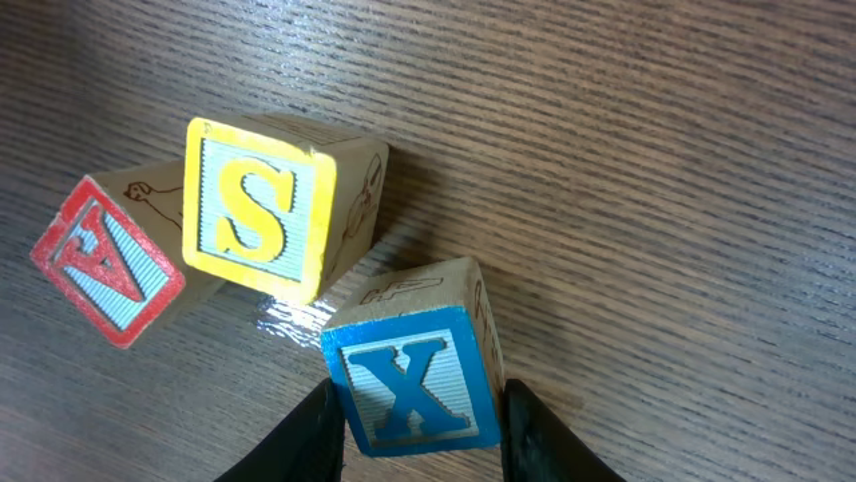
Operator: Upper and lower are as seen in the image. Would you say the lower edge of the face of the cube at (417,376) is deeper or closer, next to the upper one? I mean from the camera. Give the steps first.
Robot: Normal (right, down, forward): [-0.17, 0.28, -0.94]
Result: Deeper
